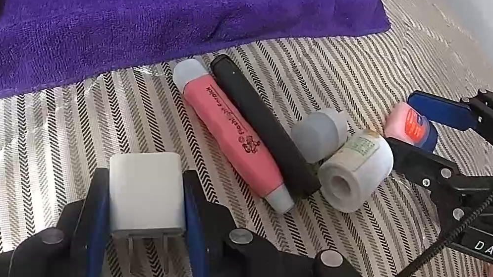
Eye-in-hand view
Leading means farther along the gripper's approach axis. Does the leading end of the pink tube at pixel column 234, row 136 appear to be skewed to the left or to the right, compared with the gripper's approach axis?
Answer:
To the left
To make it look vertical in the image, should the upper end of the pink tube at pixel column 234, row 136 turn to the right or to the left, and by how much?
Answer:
Turn it to the right by 35°
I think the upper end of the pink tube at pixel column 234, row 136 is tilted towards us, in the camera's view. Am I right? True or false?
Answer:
False
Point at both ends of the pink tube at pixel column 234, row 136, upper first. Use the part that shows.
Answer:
column 180, row 62 and column 286, row 211
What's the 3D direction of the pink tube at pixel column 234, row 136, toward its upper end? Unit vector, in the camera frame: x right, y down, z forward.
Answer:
(-0.58, -0.79, 0.20)
